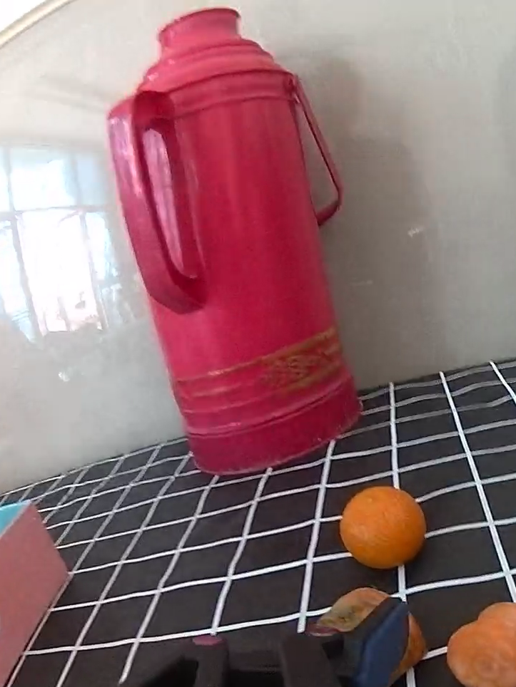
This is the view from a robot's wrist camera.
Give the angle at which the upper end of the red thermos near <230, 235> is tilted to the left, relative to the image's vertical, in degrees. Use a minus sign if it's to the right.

9

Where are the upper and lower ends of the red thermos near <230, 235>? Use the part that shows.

<210, 7> and <282, 464>

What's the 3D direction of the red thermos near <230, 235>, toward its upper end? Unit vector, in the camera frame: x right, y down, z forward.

x=-0.24, y=-0.95, z=-0.20

